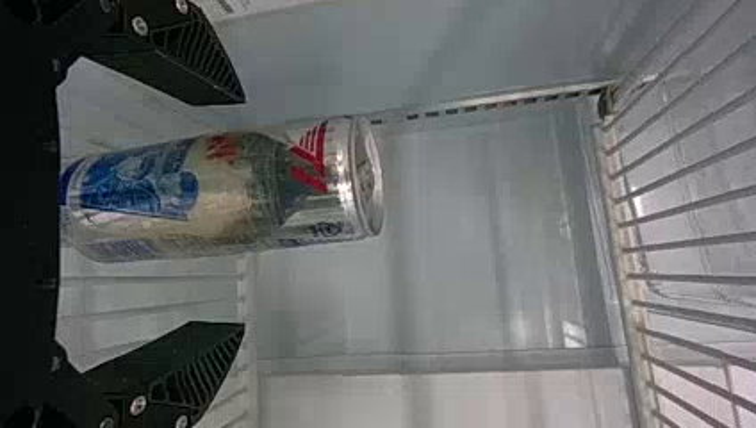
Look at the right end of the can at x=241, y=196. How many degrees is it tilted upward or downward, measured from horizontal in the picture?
Upward by 8°.
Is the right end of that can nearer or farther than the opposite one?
Nearer.
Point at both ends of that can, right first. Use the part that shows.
x=381, y=176 and x=60, y=222
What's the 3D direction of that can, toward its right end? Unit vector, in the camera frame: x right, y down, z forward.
[0.98, -0.12, -0.16]
